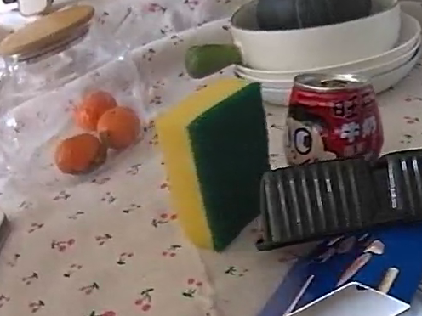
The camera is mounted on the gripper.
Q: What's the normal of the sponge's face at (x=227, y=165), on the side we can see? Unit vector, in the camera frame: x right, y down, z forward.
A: x=0.69, y=0.19, z=-0.69
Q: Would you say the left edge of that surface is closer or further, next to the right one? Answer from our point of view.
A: closer
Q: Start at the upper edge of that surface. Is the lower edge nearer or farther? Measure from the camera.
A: farther
